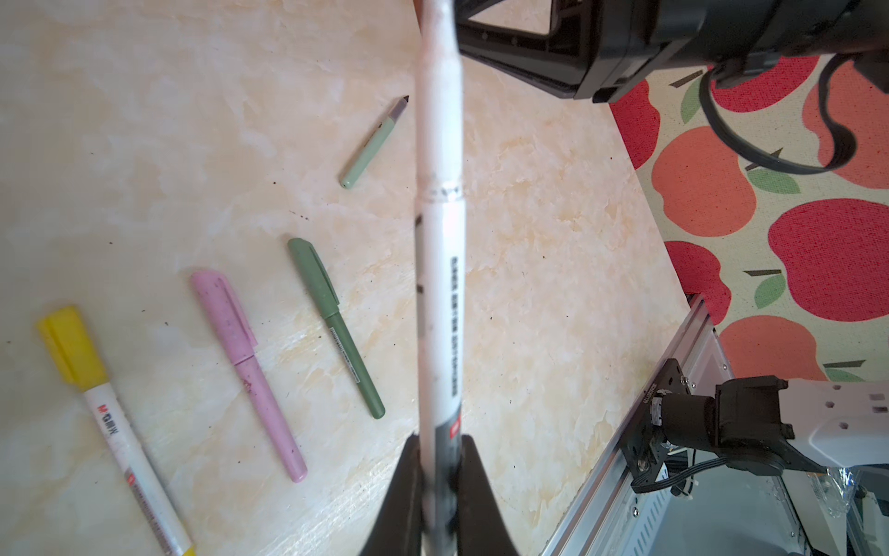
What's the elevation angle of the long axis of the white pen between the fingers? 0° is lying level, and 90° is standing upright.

27°

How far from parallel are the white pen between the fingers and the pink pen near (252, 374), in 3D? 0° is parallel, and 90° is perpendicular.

27°

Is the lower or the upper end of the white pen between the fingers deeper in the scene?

lower

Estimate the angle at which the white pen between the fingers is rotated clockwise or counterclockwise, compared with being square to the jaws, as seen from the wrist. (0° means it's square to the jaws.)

1° counterclockwise

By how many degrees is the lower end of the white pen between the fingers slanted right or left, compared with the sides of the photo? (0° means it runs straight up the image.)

0°

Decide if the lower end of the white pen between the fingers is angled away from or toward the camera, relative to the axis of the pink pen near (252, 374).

away

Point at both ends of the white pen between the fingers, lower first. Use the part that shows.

(442, 555) and (438, 0)

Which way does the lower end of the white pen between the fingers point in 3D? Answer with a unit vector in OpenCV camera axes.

x=0.00, y=0.95, z=0.32

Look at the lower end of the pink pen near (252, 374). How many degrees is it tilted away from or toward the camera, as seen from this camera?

5° away

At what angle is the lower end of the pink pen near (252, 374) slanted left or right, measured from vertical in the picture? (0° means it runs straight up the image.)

25° right

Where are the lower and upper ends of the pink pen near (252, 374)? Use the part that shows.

(301, 480) and (203, 269)

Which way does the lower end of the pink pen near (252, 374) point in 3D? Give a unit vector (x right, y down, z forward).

x=0.41, y=0.91, z=0.08

